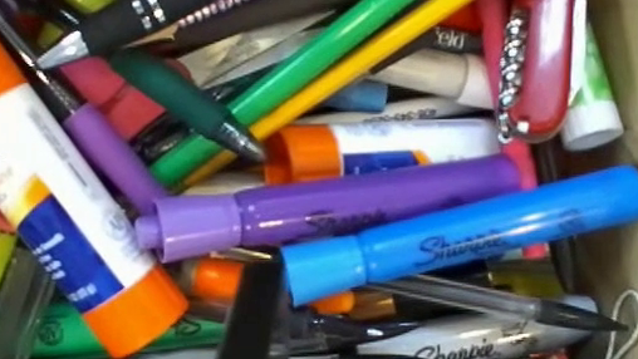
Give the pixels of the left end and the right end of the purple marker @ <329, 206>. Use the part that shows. <137, 239> and <518, 174>
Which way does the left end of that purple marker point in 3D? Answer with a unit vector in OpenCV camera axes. [-0.93, 0.15, -0.34]
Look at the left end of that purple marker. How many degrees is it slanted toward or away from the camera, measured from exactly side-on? 21 degrees toward the camera
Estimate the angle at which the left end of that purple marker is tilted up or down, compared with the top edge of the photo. 10 degrees down
